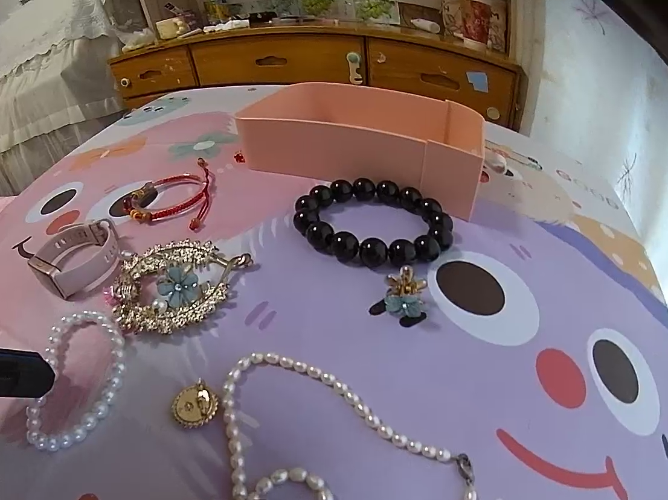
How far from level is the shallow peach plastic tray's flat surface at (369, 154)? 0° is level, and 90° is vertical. 90 degrees
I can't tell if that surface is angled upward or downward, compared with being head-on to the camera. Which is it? Down
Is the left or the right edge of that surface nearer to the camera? Right
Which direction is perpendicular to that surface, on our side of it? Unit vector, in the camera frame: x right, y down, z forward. x=-0.38, y=0.58, z=-0.72
